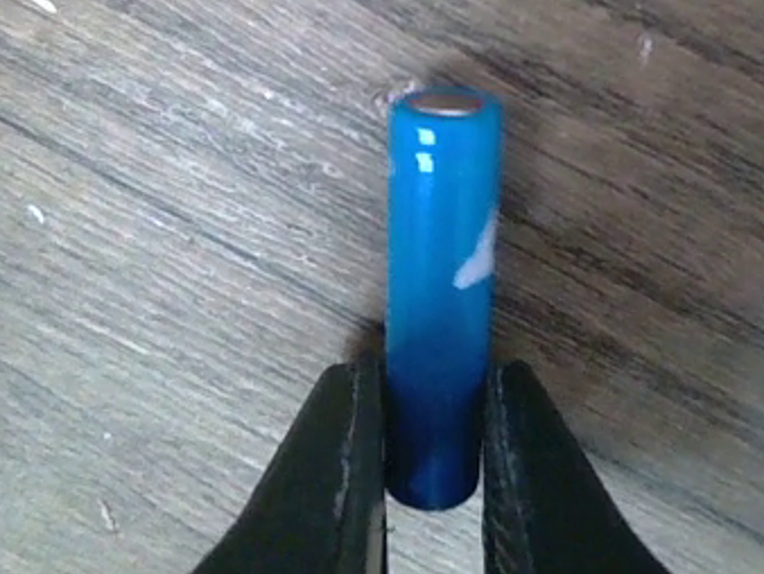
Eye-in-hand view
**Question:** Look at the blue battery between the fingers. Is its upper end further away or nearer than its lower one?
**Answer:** Nearer

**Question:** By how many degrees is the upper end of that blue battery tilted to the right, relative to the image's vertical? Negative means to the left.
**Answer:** 2

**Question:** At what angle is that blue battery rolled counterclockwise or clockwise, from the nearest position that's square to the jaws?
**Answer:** 2° CW

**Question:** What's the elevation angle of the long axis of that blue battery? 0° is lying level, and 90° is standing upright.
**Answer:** 1°

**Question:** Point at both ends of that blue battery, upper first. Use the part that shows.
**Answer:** 447,88 and 431,510

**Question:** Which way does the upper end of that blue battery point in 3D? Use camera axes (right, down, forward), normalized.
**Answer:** (0.01, -0.88, -0.48)

